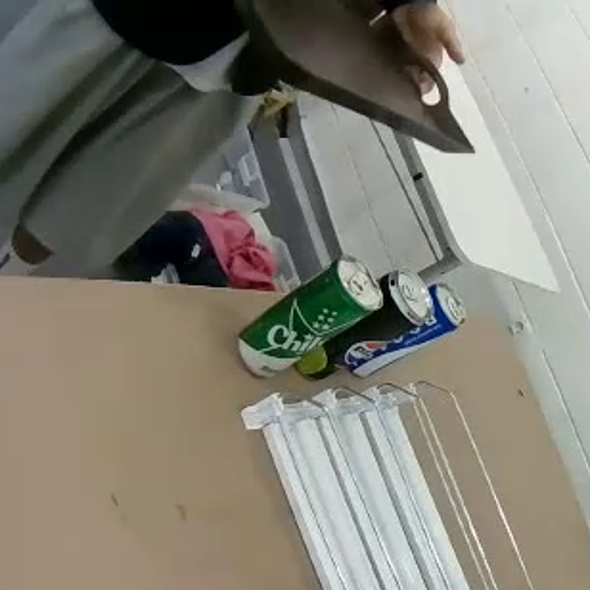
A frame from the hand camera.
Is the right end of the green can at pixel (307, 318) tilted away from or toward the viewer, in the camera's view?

toward the viewer

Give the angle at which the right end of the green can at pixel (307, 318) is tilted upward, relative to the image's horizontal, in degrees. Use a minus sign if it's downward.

35

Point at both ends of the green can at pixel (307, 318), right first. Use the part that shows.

(371, 274) and (244, 363)

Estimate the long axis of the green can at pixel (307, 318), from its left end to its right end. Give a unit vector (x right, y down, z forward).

x=0.69, y=-0.50, z=-0.51

